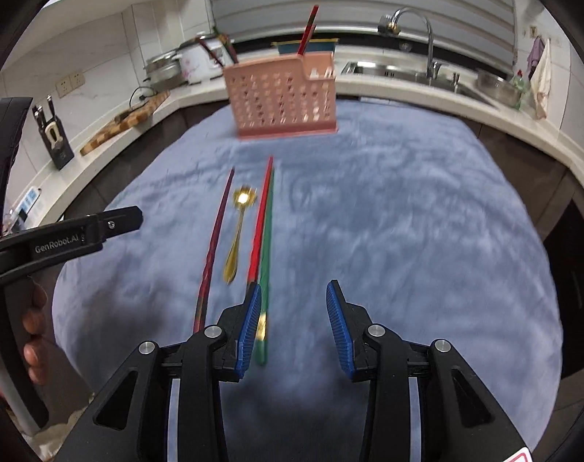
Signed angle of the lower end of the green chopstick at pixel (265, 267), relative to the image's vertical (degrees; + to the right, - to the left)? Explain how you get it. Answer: Ends: lower (262, 365); upper (272, 169)
Result: -3
